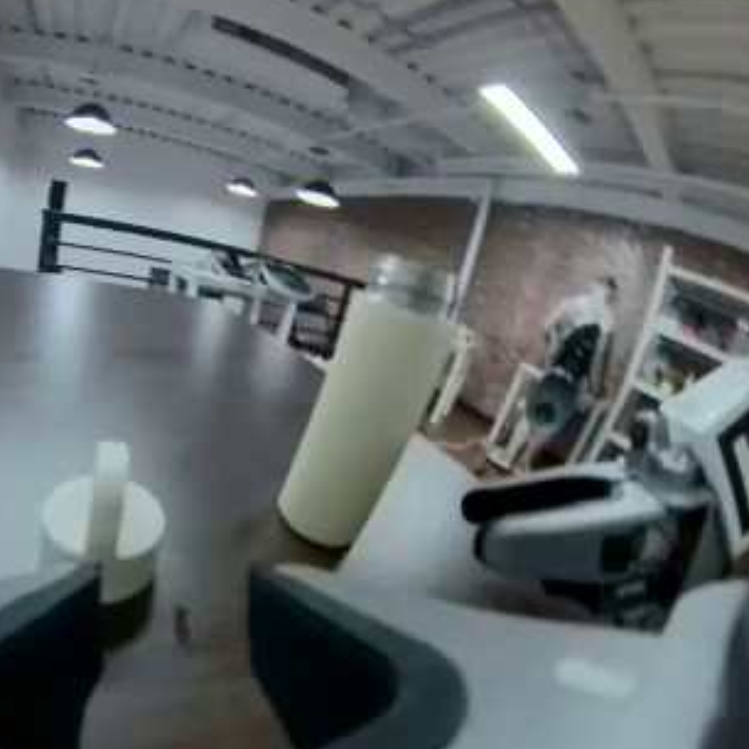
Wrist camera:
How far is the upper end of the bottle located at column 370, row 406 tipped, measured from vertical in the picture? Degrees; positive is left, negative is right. -22
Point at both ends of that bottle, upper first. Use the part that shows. column 420, row 263 and column 310, row 540
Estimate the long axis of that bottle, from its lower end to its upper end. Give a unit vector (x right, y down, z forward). [0.34, -0.94, -0.07]
